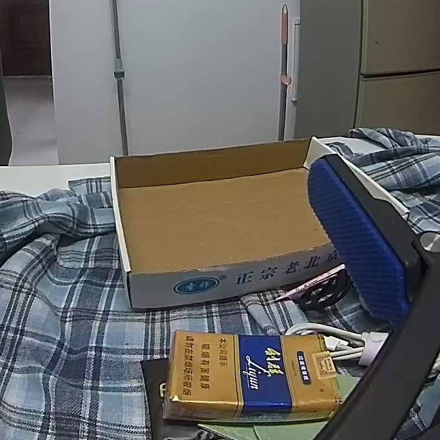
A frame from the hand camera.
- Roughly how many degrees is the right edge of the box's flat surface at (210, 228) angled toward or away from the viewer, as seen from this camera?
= 7 degrees away.
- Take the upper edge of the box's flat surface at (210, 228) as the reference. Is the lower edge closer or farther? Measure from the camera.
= Closer.
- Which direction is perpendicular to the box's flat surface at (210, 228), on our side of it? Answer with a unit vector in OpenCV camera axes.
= (0.08, -0.81, -0.59)
